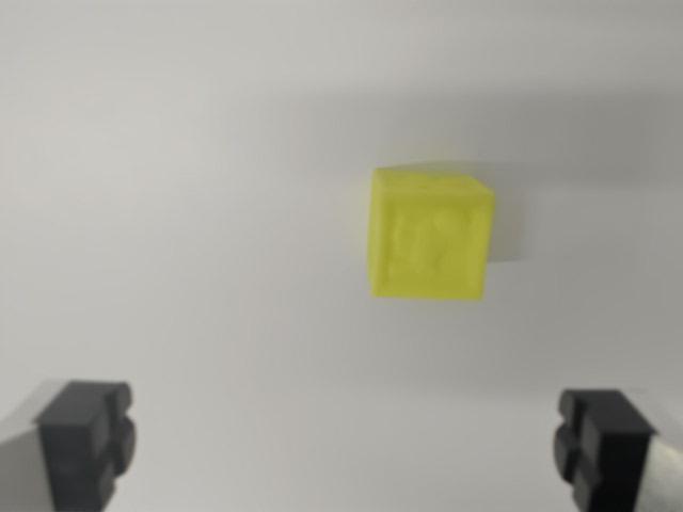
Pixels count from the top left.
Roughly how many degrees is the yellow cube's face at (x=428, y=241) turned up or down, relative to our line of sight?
down by 13°
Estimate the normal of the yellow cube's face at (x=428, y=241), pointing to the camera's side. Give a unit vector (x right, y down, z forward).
x=0.02, y=0.25, z=-0.97
